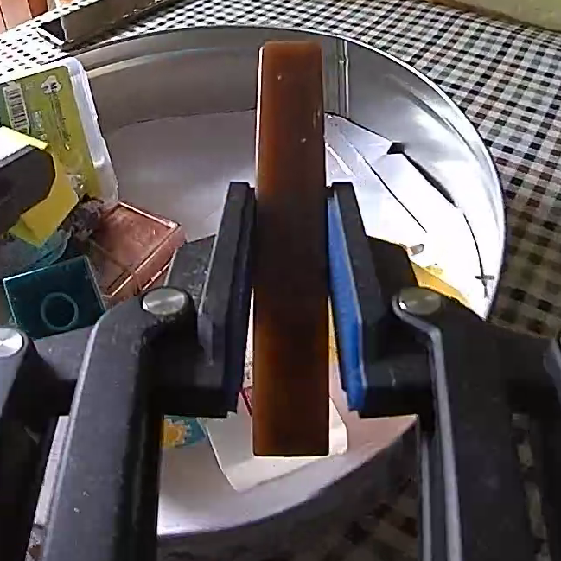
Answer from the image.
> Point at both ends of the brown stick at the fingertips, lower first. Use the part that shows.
(292, 456) and (291, 41)
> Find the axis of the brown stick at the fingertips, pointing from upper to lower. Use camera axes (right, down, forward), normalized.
(0.00, 1.00, -0.06)
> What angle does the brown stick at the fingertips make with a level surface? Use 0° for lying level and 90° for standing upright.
33 deg
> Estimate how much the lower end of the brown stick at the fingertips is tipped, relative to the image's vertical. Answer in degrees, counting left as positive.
0
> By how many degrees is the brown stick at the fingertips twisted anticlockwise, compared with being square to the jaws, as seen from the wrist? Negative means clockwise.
0
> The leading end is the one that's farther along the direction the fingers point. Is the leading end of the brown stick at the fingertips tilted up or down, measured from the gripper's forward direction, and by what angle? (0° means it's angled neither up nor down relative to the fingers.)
48 deg up
